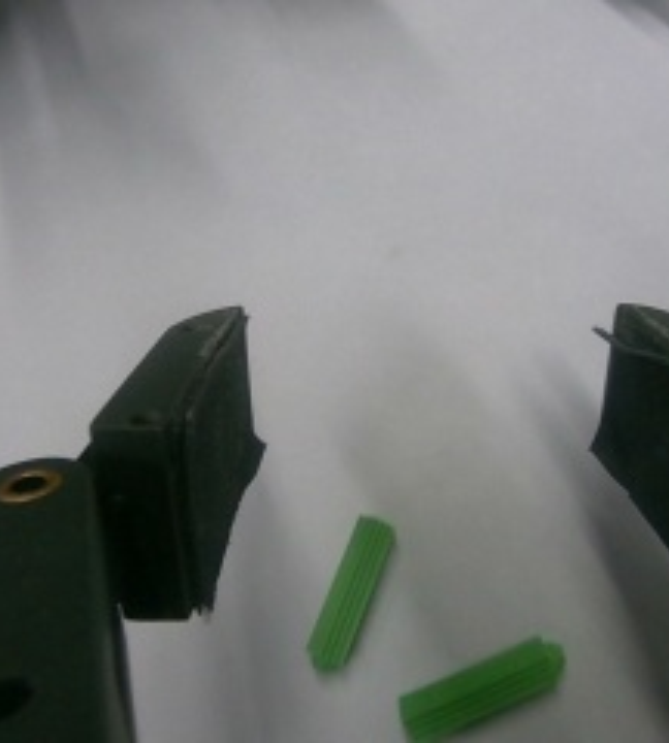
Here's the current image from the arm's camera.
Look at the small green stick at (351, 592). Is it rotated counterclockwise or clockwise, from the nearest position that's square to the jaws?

Clockwise

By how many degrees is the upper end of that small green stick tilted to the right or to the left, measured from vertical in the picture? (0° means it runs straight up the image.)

22 deg to the right

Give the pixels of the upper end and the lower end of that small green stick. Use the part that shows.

(380, 520) and (320, 670)

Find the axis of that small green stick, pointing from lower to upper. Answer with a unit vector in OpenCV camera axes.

[0.39, -0.85, 0.36]

